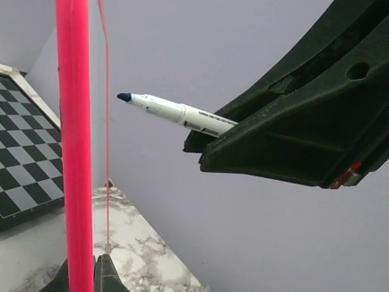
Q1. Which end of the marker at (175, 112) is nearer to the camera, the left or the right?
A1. left

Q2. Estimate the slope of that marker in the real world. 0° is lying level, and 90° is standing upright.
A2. 13 deg

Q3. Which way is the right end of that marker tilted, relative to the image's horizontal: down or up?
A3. down

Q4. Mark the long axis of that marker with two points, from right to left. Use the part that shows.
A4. (233, 131) and (118, 94)

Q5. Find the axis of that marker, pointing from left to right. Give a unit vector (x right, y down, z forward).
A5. x=0.70, y=0.20, z=0.68

